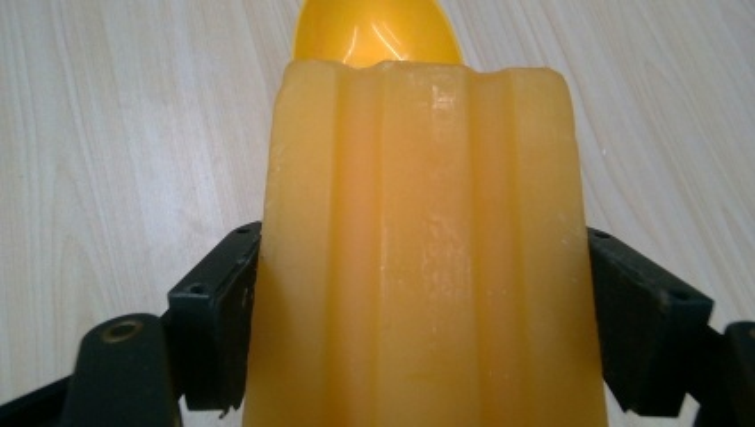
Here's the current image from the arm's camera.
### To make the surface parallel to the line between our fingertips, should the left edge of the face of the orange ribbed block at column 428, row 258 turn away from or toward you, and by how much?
0 degrees

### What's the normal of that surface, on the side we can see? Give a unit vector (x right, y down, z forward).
[0.00, -0.21, -0.98]

